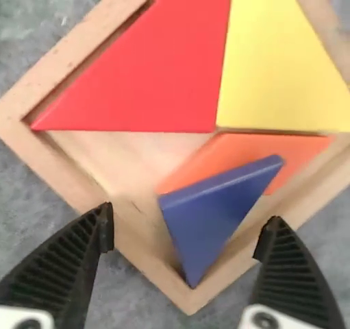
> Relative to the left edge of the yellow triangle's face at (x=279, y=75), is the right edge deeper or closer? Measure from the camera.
deeper
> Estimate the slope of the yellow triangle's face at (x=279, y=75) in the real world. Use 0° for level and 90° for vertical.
3 degrees
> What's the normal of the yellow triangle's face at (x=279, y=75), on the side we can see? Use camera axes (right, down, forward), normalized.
(0.27, 0.19, -0.94)
